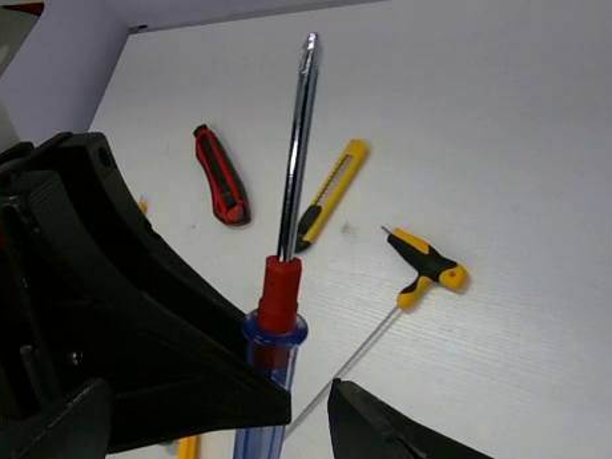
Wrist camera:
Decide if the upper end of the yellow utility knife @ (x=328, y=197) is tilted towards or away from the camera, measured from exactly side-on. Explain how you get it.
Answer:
Ends: upper (x=363, y=140); lower (x=295, y=250)
Axis, lower to upper (right, down, forward): (0.51, -0.83, 0.22)
Result: away from the camera
